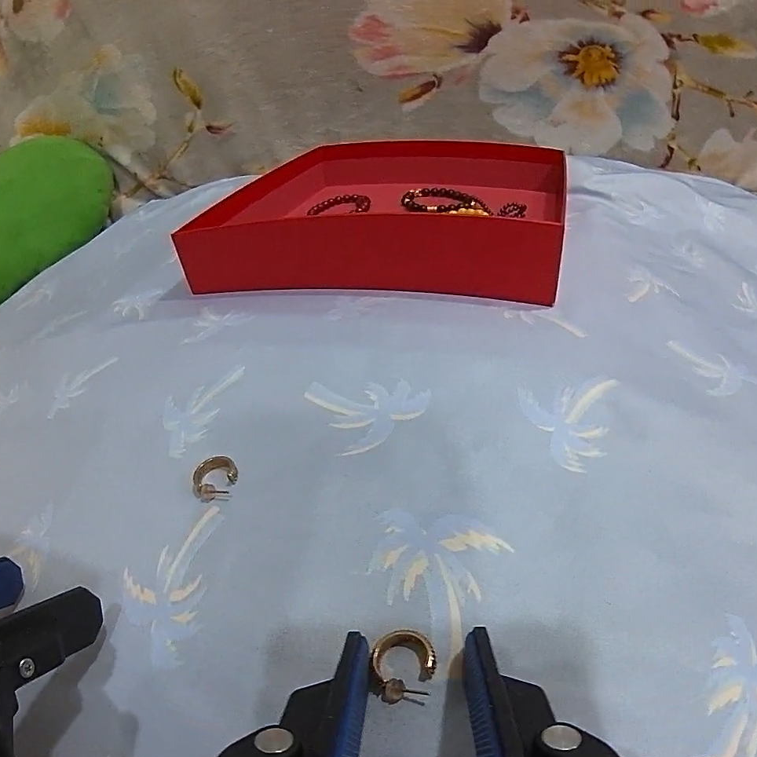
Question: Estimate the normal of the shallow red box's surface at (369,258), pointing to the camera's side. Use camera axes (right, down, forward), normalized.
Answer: [-0.30, 0.62, -0.73]

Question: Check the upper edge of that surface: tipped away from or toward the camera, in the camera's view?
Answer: Toward.

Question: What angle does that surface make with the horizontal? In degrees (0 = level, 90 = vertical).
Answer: 88 degrees.

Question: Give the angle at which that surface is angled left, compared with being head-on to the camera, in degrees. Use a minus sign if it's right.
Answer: 20

